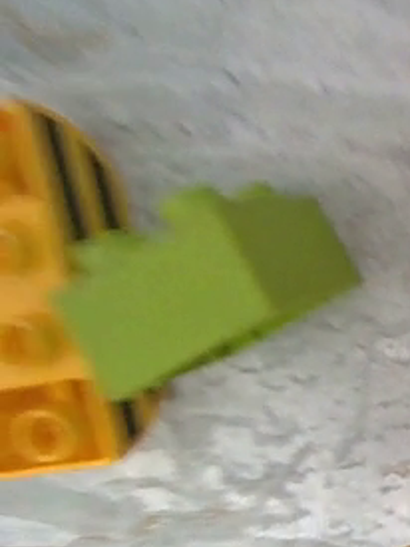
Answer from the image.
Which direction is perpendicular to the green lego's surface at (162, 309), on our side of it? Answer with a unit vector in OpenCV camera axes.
(-0.55, 0.14, -0.82)
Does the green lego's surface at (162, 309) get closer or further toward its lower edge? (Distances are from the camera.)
further
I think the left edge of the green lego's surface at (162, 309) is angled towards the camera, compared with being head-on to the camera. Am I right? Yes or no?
no
